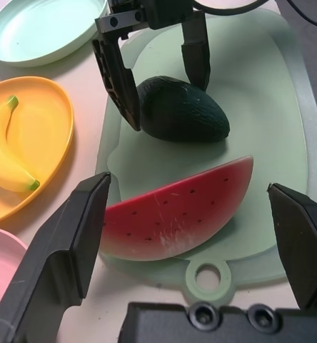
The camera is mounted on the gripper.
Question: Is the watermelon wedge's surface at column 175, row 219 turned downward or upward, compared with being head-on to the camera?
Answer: Down.

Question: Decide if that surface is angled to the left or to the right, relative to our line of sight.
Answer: Right.

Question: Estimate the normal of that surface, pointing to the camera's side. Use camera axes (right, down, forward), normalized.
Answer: [0.17, 0.50, -0.85]

